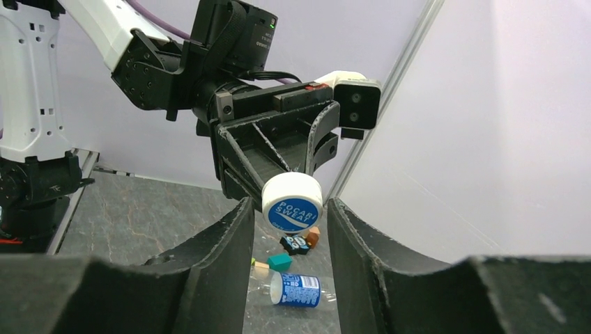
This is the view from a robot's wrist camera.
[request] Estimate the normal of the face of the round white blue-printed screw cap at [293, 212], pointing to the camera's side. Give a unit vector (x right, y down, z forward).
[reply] [0.02, 0.66, -0.75]
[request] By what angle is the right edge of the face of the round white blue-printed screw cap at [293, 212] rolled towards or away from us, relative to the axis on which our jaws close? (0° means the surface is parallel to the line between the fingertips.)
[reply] Away by 1 degree
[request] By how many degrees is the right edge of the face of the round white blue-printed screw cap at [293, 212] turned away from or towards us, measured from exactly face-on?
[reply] Away by 1 degree
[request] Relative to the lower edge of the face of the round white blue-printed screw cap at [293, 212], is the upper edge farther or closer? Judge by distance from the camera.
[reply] Closer
